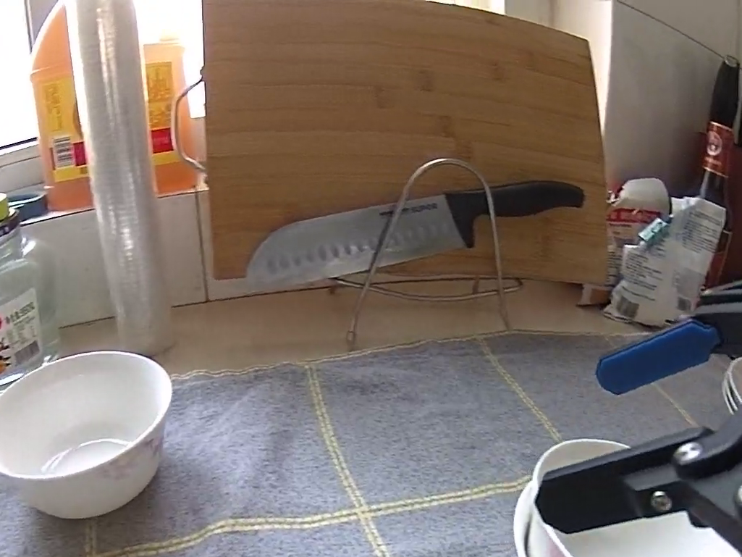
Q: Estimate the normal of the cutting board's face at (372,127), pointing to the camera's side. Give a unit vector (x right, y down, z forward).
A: (0.26, 0.02, -0.97)
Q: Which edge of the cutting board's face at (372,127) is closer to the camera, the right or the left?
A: Left
